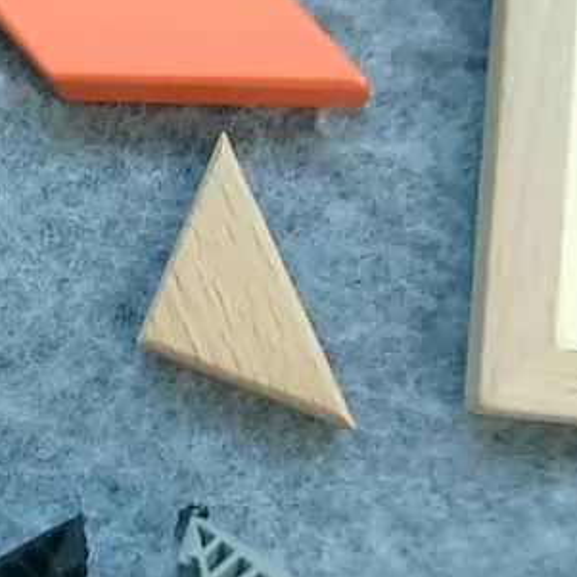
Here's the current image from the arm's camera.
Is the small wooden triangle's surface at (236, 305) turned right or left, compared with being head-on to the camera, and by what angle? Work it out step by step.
Normal (right, down, forward): x=0.07, y=-0.22, z=-0.97
Result: 1° right
